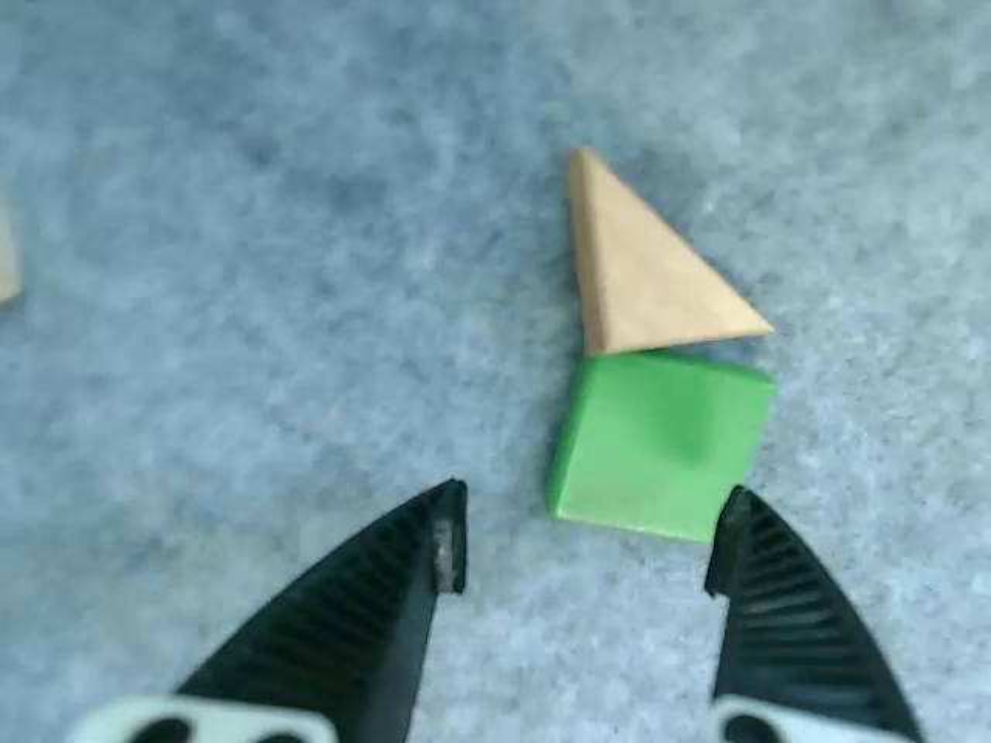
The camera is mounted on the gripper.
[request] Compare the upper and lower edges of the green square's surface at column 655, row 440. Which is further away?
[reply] lower
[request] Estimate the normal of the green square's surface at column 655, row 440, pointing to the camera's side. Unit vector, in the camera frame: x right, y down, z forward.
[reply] [0.03, 0.31, -0.95]
